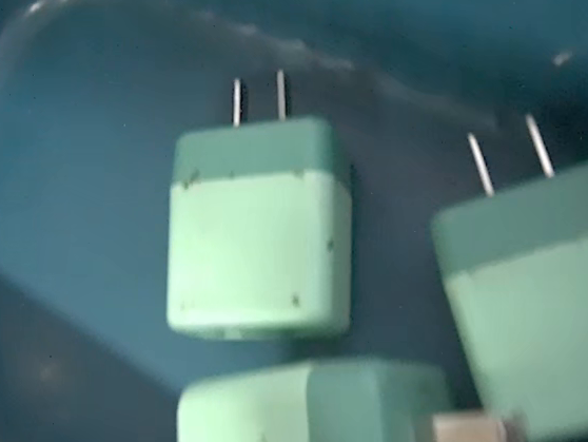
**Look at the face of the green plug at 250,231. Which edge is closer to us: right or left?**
right

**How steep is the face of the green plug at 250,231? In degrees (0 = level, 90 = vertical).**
3 degrees

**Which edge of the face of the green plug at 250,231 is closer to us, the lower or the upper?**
lower

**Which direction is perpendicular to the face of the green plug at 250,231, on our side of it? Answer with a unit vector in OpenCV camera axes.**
(-0.32, -0.28, -0.90)

